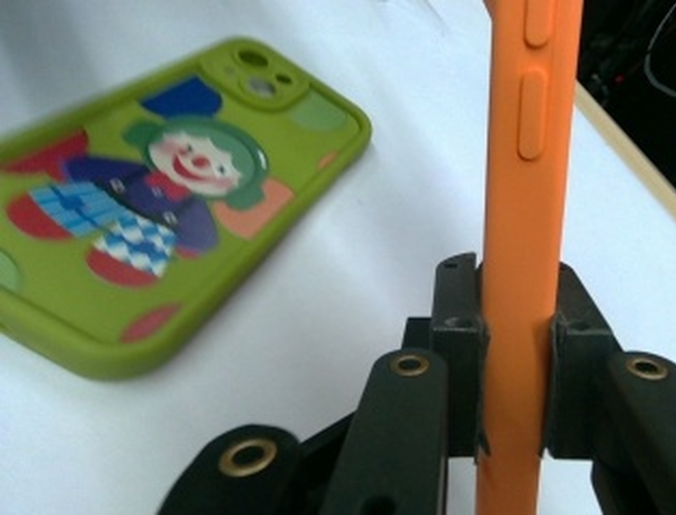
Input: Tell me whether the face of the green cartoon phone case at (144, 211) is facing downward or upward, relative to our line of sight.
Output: Up.
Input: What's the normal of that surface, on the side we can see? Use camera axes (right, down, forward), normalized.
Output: (0.29, -0.56, -0.78)
